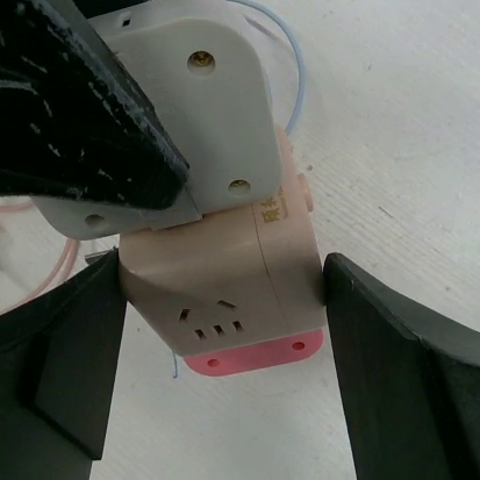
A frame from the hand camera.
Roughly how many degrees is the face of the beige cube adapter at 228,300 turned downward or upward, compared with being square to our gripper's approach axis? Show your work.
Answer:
Normal (right, down, forward): [0.08, 0.73, -0.68]
Fingers: [-0.01, -0.81, 0.59]
Result: 8 degrees upward.
